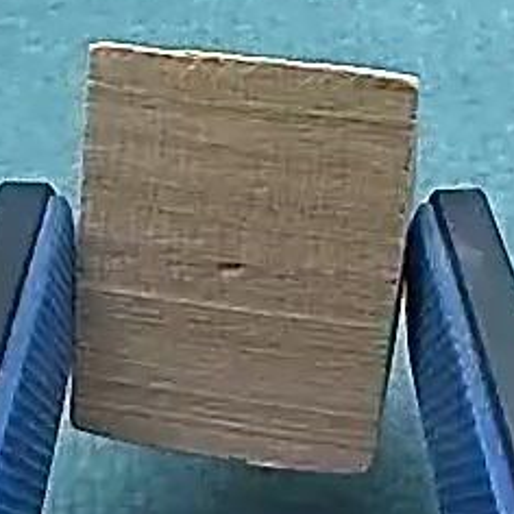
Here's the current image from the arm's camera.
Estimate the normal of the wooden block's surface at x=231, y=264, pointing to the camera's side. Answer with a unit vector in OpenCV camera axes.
(-0.20, 0.30, -0.93)

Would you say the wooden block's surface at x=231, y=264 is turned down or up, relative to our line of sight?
down

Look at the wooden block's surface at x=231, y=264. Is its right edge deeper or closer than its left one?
closer

